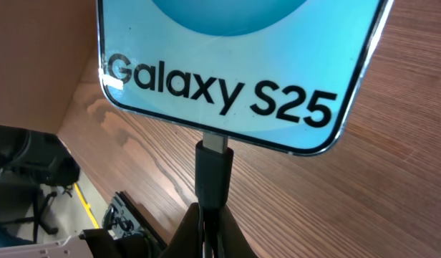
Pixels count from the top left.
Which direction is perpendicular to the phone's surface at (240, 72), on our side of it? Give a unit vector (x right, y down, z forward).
(-0.32, 0.30, -0.90)
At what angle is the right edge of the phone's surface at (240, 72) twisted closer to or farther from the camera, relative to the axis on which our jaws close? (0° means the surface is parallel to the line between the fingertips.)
21° closer
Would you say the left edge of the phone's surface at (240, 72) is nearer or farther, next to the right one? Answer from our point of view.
farther
